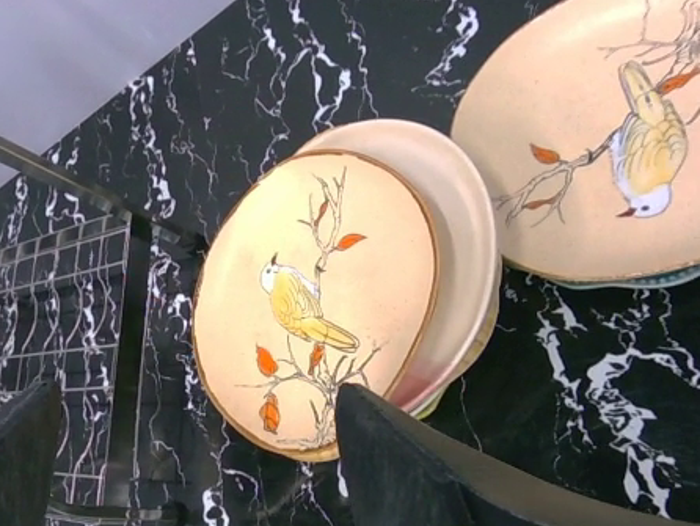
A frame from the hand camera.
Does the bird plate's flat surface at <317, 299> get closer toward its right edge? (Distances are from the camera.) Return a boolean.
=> True
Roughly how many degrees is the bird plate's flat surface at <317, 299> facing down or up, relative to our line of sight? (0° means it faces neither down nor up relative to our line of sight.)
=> Up by 15°.
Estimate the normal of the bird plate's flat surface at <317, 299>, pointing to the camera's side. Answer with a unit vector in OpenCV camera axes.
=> [-0.58, -0.24, -0.78]
